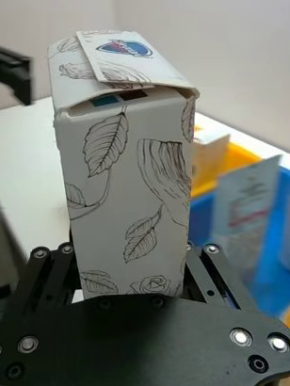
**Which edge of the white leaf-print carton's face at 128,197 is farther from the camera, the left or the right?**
right

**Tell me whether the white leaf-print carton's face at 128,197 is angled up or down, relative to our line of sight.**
down

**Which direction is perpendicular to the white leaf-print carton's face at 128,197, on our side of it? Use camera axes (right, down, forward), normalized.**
(0.24, 0.54, -0.81)

